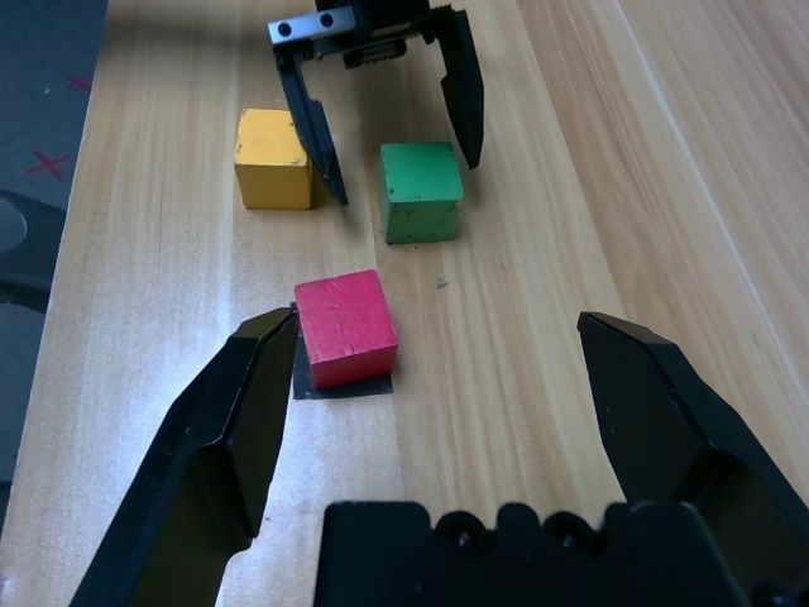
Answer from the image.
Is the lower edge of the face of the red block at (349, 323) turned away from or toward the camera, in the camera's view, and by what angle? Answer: toward by 22°
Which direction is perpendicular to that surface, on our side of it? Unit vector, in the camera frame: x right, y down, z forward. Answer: x=0.11, y=-0.41, z=-0.90
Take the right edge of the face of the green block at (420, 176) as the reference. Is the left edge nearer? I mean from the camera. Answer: yes
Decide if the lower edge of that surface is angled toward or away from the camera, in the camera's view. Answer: toward
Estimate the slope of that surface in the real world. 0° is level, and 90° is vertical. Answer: 1°
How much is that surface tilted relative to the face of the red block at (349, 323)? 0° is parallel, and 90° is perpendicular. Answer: 2°
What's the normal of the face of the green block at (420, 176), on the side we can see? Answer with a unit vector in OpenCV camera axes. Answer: x=0.09, y=-0.45, z=-0.89
